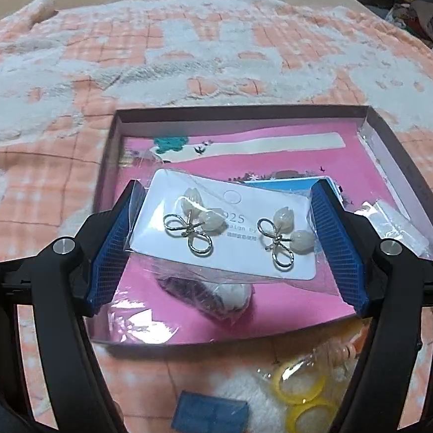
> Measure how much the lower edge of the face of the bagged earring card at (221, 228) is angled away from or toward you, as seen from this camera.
24° toward me
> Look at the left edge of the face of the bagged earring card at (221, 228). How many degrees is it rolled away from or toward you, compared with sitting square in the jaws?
8° toward me
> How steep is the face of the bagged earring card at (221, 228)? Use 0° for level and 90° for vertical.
7°
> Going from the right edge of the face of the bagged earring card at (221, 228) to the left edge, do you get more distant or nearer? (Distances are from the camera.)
Nearer
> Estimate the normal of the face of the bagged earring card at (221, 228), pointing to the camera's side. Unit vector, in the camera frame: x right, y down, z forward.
x=0.12, y=-0.44, z=-0.89
